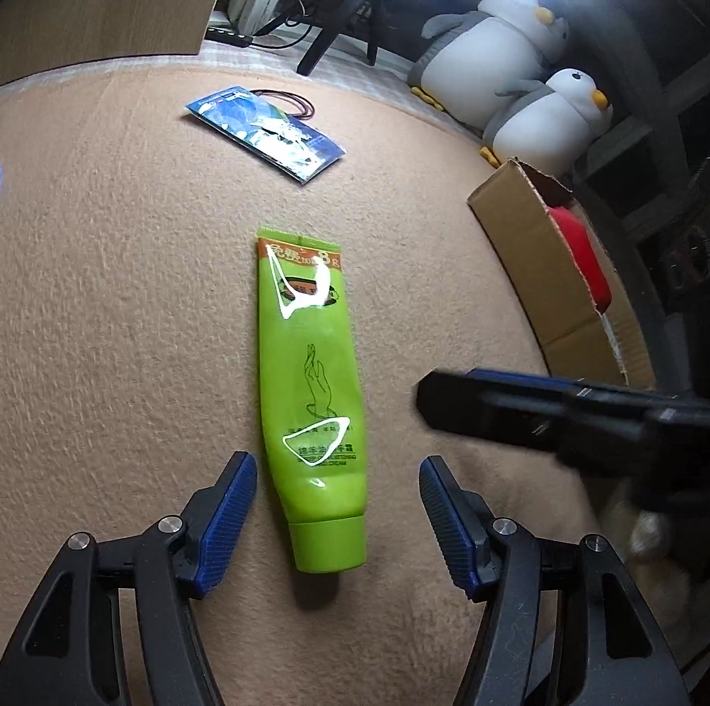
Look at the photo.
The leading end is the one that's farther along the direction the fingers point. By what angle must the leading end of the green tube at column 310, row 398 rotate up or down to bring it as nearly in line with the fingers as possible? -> turn it down by 53°
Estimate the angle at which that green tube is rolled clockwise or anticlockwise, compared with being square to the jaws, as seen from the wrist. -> anticlockwise by 10°
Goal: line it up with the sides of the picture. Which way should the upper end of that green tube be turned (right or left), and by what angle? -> turn it right by 7°
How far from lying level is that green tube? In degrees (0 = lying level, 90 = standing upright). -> 6°
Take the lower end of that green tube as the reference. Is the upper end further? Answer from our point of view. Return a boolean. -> true
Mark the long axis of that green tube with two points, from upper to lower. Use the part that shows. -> column 292, row 224 and column 335, row 571
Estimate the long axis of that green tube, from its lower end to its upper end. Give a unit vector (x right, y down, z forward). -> x=-0.16, y=-0.90, z=0.40
